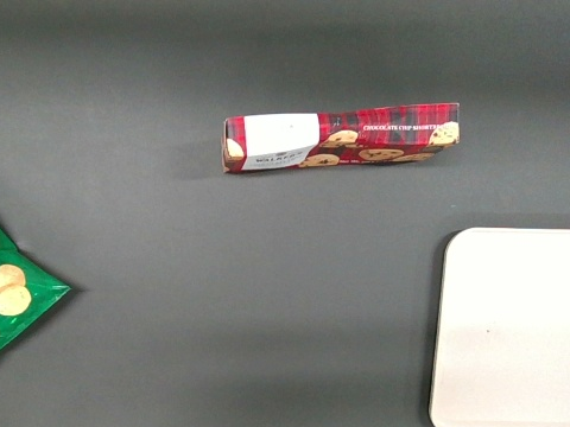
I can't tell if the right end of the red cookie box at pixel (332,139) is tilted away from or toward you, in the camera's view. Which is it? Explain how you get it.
Ends: right (459,129); left (222,149)
Axis, left to right (right, down, forward): (0.98, -0.07, 0.18)
Result: away
